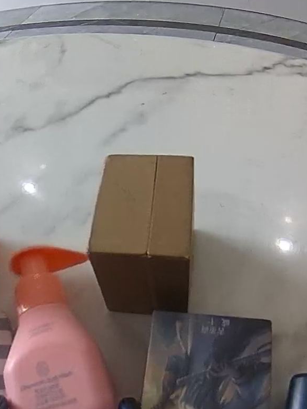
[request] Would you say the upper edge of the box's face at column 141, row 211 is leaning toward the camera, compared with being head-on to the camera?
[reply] no
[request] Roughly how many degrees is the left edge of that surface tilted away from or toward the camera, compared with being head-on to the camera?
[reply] away by 8 degrees
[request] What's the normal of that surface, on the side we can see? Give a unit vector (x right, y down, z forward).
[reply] (-0.08, -0.63, -0.77)
